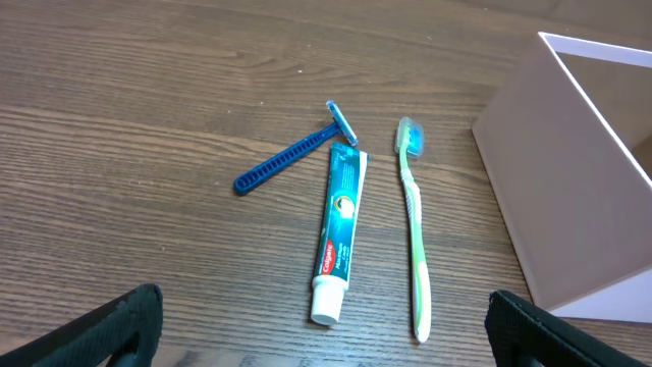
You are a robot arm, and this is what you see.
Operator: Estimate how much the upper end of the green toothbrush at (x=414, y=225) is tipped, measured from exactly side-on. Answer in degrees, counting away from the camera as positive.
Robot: 35
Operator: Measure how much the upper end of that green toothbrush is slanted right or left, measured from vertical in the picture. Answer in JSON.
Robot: {"direction": "left", "degrees": 6}
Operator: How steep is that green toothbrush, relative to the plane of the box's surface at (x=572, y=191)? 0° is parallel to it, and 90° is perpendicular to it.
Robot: 3 degrees
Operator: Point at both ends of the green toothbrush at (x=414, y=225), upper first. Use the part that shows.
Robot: (x=403, y=117) and (x=426, y=342)
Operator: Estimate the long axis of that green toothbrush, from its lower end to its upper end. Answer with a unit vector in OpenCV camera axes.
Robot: (0.07, -0.78, 0.62)
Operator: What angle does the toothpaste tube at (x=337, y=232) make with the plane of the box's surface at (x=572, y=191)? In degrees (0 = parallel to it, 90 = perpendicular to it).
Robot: 7 degrees
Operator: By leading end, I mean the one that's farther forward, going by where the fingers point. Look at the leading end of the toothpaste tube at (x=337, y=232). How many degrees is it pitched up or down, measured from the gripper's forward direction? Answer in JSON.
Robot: {"direction": "up", "degrees": 22}
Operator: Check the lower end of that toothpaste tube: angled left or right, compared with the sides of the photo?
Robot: Left
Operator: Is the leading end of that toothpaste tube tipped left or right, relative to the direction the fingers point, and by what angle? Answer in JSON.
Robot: {"direction": "right", "degrees": 8}
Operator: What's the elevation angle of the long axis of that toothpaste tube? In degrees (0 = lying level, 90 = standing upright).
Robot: 3 degrees
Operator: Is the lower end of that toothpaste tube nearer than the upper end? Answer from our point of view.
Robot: Yes
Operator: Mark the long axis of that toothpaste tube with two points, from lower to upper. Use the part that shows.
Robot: (x=324, y=324) and (x=350, y=144)
